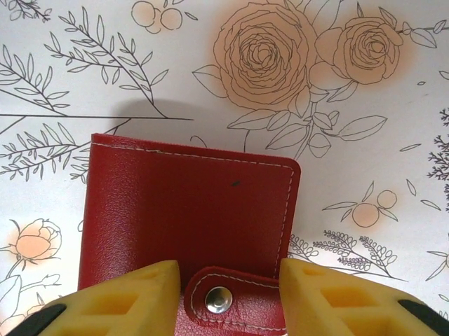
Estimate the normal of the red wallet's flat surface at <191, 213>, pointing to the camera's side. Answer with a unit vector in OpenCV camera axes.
[0.05, 0.08, -1.00]

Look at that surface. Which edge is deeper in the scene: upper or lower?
lower

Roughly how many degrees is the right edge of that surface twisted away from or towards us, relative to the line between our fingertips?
away by 3 degrees

